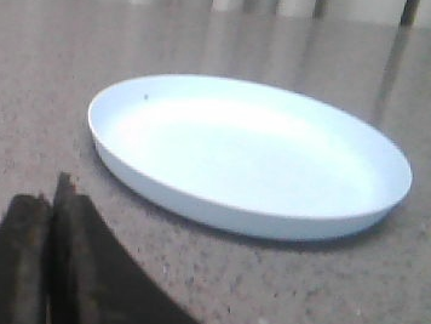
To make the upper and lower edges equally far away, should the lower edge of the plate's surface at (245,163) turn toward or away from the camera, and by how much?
Turn it away from the camera by 64 deg
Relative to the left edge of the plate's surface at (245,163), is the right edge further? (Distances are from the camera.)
Yes
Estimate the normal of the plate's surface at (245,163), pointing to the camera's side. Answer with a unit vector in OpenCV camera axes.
x=0.19, y=-0.88, z=-0.44
